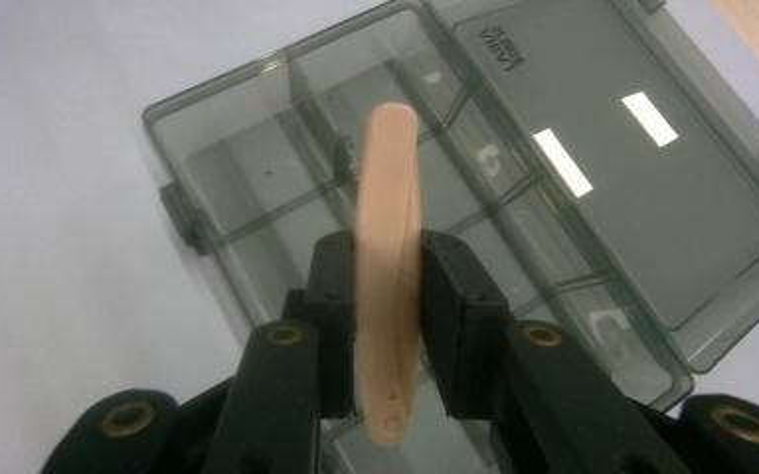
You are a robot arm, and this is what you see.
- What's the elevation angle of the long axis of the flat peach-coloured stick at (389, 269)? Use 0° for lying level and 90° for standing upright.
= 24 degrees
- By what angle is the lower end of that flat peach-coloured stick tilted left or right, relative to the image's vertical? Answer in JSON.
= {"direction": "left", "degrees": 1}
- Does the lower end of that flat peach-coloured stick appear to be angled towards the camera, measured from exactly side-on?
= no
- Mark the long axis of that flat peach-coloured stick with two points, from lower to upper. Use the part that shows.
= (387, 444) and (390, 103)
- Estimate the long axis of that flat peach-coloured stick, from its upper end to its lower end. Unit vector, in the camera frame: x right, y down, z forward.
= x=-0.01, y=0.98, z=0.18
